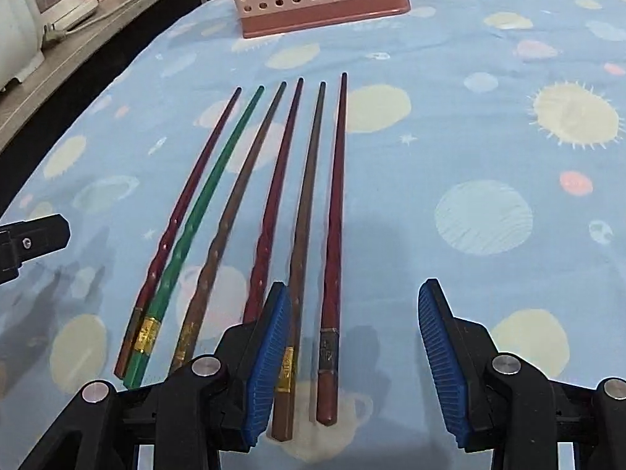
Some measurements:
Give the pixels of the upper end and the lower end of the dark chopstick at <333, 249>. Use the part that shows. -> <344, 73> and <326, 425>
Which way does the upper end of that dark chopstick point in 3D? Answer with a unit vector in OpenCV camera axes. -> (0.08, -0.81, 0.58)
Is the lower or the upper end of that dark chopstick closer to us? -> the lower end
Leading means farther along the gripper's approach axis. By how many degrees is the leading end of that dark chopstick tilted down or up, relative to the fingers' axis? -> 34 degrees up
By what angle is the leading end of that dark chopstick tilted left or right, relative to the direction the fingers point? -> 1 degree right
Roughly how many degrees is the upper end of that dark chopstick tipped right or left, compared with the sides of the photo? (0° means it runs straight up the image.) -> 3 degrees right
